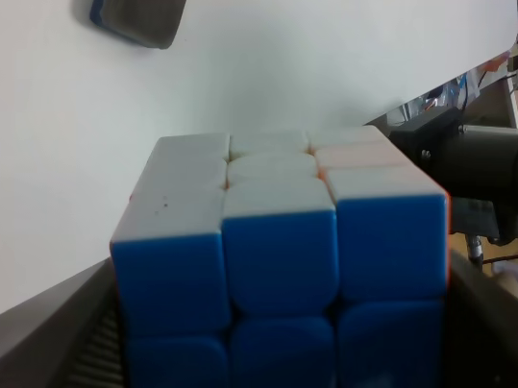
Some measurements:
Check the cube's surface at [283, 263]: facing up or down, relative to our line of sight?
down
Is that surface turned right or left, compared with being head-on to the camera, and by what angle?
5° right
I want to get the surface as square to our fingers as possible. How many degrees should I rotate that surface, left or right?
turn it 2° left
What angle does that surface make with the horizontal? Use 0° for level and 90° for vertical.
41°
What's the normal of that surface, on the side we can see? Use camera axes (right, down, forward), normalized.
[0.03, 0.31, -0.95]
